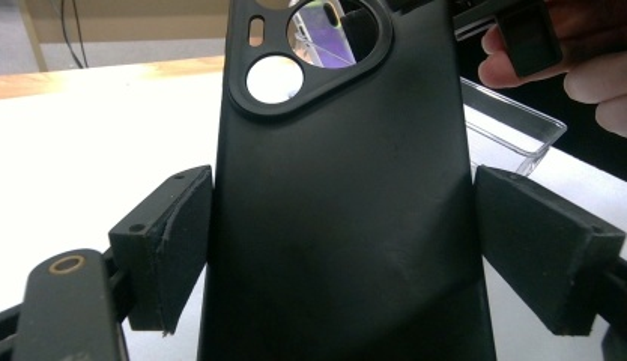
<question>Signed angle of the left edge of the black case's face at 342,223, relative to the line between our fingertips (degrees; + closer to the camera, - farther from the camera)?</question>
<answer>-3</answer>
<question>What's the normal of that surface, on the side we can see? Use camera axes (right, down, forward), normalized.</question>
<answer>(-0.04, -0.22, -0.98)</answer>
